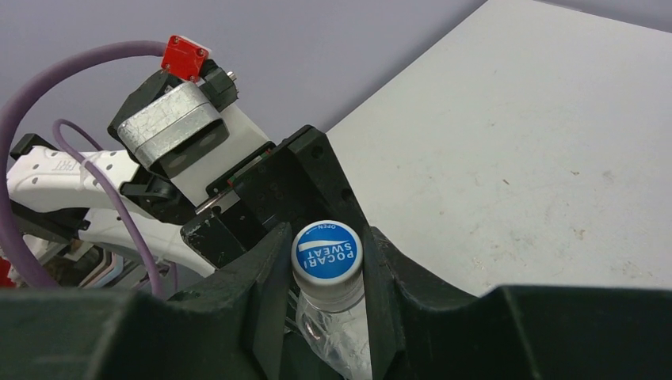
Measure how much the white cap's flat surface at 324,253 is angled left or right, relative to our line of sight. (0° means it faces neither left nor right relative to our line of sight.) Left by 4 deg
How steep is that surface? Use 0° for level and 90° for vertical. 28 deg
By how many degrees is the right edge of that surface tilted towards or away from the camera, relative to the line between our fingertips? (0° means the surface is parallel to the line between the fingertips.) Towards by 3 deg
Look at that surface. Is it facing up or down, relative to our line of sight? Up
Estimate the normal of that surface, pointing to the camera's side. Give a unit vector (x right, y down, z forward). [-0.03, -0.40, -0.91]
